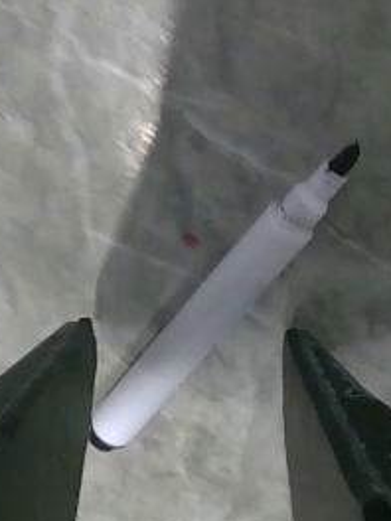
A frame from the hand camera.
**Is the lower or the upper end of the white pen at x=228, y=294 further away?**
the lower end

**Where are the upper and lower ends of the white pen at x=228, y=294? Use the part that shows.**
x=356, y=142 and x=98, y=447

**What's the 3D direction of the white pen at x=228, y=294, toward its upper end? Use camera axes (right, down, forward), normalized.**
x=0.52, y=-0.66, z=-0.54

